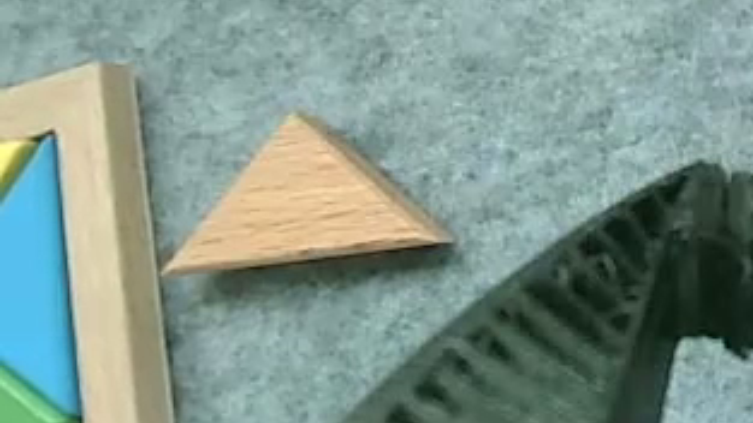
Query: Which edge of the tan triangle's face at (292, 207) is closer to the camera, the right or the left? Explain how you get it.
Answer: Normal (right, down, forward): [-0.46, -0.05, -0.89]
Result: right
